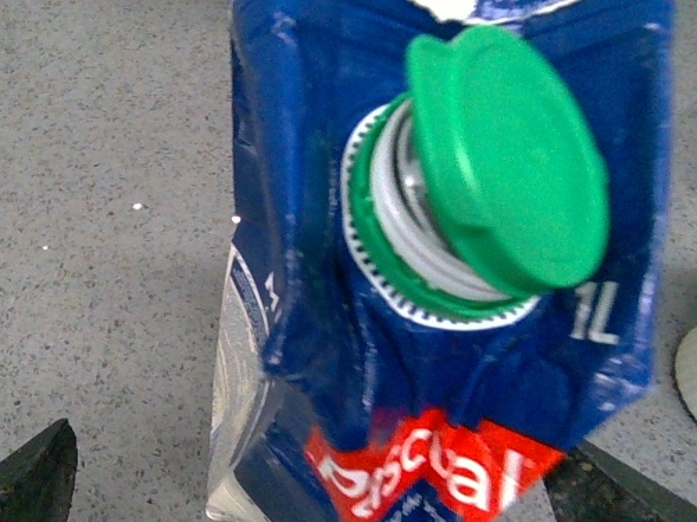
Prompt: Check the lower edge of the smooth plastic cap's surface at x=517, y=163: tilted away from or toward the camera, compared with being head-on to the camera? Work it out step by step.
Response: Normal (right, down, forward): (0.59, -0.29, -0.75)
Result: Toward the camera.

